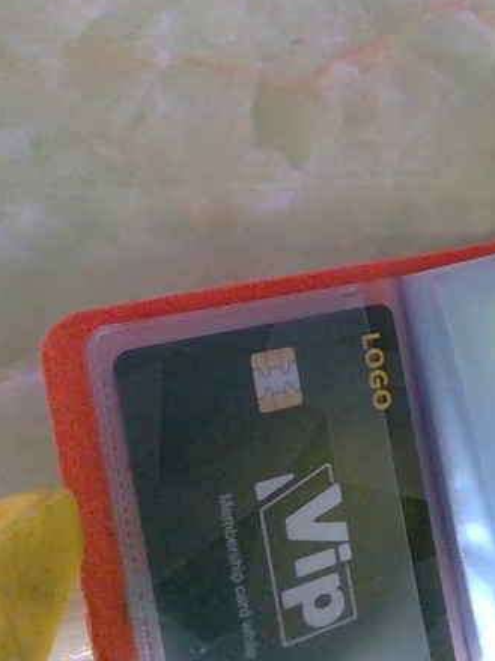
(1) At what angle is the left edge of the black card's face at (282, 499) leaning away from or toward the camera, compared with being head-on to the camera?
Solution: 11° toward
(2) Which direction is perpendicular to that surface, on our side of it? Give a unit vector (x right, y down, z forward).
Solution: (0.13, -0.03, -0.99)
